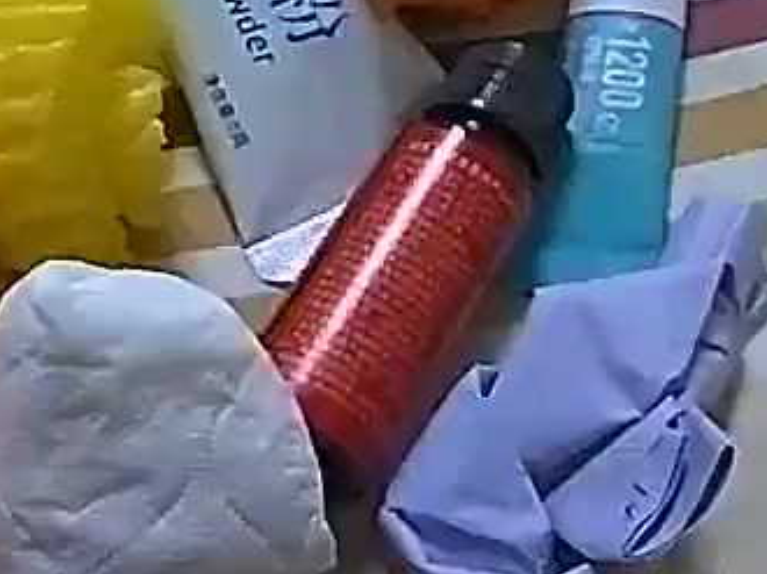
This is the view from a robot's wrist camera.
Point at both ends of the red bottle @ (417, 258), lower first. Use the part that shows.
(308, 469) and (522, 44)
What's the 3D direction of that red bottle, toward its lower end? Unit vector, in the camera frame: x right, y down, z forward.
x=-0.41, y=0.82, z=-0.40
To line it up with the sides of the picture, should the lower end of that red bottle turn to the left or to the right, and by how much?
Turn it 27° to the right.
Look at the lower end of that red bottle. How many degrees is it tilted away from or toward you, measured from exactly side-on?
26° toward me.
